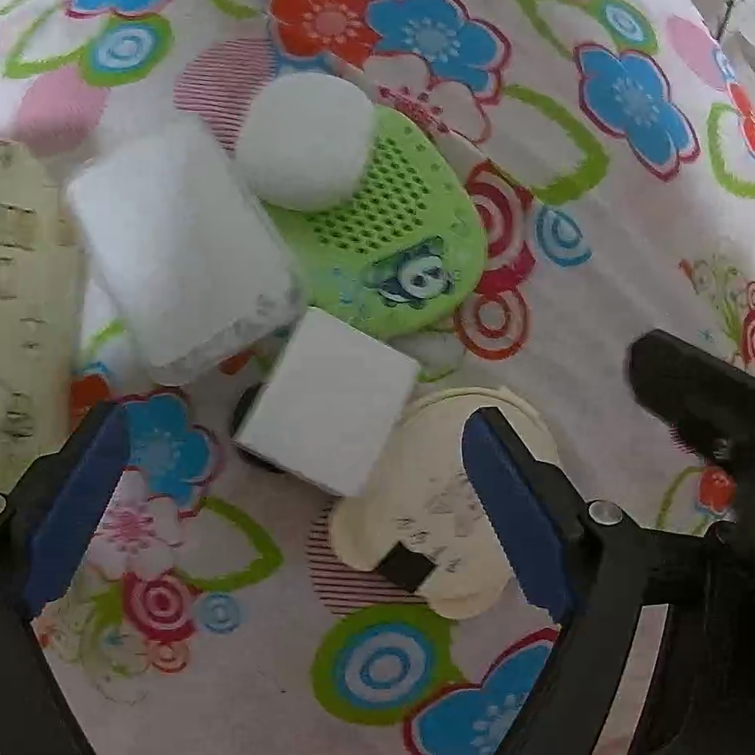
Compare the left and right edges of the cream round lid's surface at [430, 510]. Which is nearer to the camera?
the left edge
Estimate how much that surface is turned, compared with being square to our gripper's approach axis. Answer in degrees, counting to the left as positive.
0
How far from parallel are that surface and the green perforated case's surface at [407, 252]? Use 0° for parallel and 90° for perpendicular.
4°
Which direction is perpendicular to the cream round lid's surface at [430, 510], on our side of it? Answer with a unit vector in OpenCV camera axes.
x=0.18, y=-0.07, z=-0.98
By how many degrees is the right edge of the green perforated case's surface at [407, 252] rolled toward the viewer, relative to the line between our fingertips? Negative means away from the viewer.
4
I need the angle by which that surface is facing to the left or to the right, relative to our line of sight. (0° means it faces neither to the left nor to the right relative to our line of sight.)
to the right by 10°
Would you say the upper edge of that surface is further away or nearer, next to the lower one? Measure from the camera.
further away
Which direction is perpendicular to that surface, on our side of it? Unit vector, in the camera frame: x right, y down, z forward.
x=0.12, y=-0.09, z=-0.99
